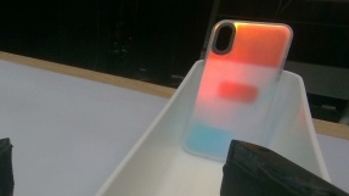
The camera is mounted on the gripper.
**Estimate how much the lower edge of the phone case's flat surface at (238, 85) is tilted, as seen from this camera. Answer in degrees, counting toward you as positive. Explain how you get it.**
Normal (right, down, forward): [0.00, 0.04, -1.00]
Result: 0

